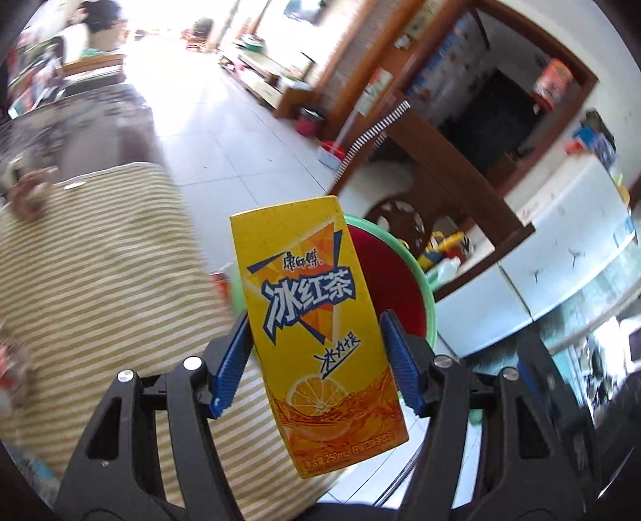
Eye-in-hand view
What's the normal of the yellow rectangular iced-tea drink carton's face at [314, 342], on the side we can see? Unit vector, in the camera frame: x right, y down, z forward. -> [0.13, -0.25, -0.96]
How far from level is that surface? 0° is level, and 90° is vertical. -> 26°
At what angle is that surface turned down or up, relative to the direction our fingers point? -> 32° up
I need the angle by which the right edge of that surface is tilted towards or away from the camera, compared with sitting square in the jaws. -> 6° away
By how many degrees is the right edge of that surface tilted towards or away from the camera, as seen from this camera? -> 6° away
